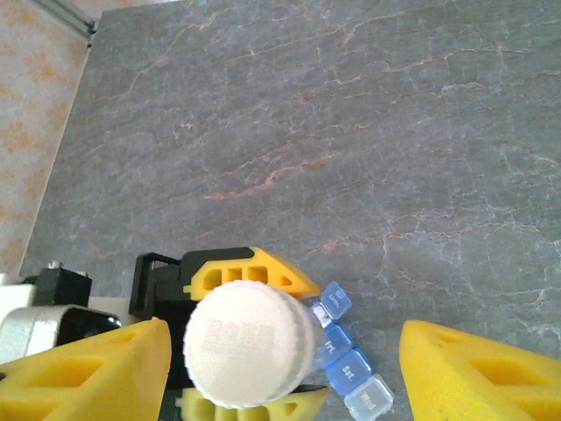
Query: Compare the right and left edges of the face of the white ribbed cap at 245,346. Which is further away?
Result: The left edge
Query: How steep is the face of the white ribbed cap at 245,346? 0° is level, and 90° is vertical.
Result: 16°
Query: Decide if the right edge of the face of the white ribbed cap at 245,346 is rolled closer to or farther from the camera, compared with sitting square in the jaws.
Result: Closer to the camera
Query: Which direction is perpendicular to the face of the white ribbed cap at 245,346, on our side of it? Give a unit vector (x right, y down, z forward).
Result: x=-0.17, y=-0.32, z=-0.93
